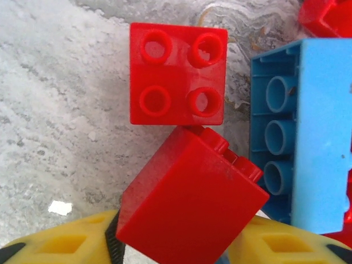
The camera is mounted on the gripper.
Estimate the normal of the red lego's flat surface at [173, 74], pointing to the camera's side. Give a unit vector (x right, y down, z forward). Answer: x=0.13, y=0.11, z=-0.98
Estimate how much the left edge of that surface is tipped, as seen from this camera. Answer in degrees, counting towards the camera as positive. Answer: 7
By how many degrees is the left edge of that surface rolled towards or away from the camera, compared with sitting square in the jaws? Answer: towards the camera by 7°
